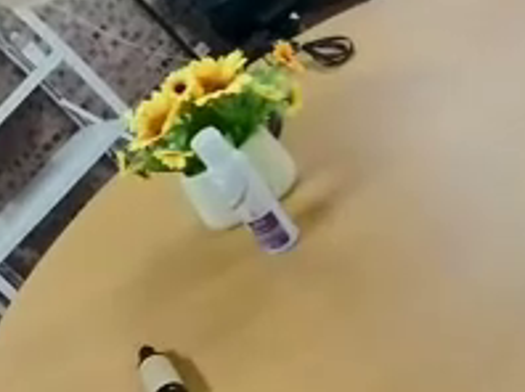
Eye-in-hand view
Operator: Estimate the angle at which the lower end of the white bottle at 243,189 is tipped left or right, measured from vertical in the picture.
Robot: 38° right.
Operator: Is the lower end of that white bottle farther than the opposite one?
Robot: Yes.
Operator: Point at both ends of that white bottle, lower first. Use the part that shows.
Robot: 287,249 and 197,133
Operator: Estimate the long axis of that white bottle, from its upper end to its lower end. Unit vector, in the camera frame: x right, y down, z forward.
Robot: [0.53, 0.71, 0.46]
